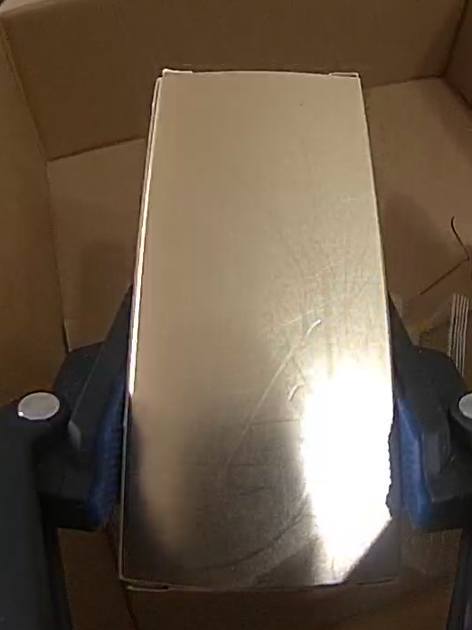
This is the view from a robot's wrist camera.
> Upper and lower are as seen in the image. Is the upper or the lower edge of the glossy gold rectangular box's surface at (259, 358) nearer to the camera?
Lower
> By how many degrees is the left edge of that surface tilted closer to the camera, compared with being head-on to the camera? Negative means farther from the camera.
3
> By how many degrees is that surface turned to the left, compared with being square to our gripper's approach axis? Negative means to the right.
-3
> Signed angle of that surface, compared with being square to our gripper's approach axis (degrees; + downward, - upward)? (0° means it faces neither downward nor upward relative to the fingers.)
-44
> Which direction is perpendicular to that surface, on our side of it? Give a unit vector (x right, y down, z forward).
(0.02, -0.22, -0.98)
